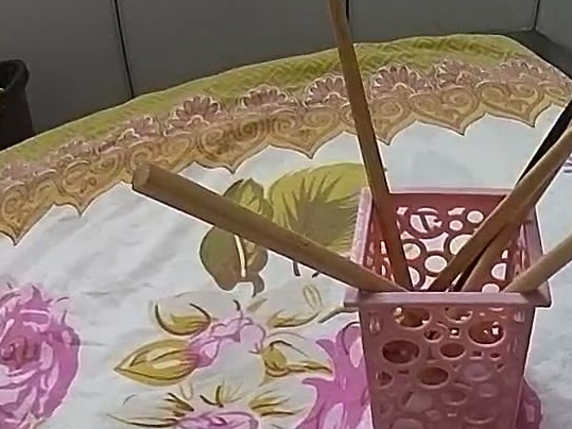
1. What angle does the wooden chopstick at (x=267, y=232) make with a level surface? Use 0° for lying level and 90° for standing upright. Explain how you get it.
Ends: right (x=401, y=296); left (x=134, y=172)
Axis, left to right (right, down, forward): [0.62, 0.33, 0.71]
Up: [-0.14, -0.80, -0.58]
Result: 50°
